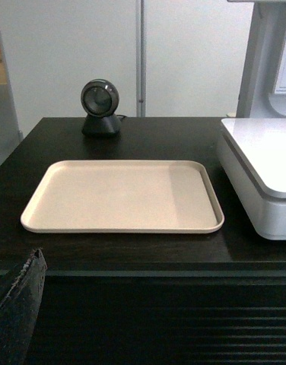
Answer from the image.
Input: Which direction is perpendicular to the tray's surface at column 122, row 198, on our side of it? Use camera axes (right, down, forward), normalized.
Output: (-0.01, -0.87, -0.50)
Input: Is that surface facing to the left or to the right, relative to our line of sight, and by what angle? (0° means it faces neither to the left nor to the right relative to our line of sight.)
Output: 4° to the left.
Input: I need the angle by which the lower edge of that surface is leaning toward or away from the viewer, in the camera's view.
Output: 57° toward the viewer.
